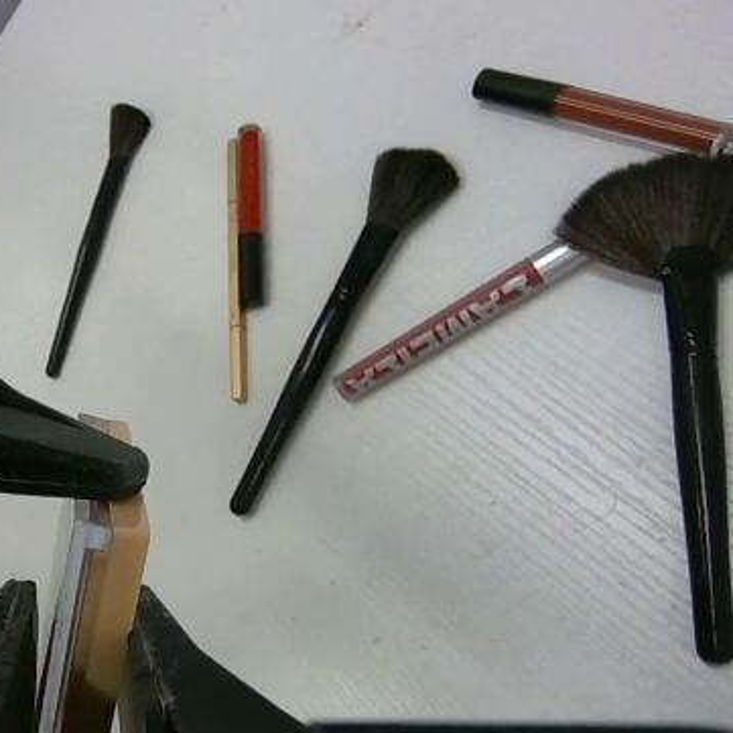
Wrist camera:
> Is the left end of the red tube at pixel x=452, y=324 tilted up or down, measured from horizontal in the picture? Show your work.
Ends: left x=338, y=392; right x=581, y=246
Result: down
